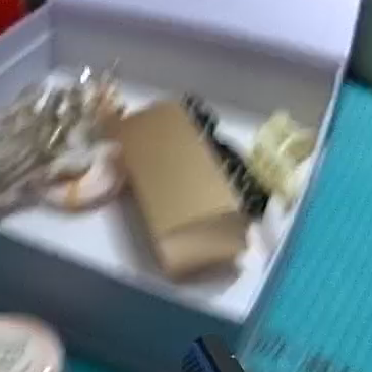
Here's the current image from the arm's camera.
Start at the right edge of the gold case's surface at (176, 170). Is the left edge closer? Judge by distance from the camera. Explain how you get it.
Normal (right, down, forward): (-0.21, -0.68, -0.70)
Result: nope
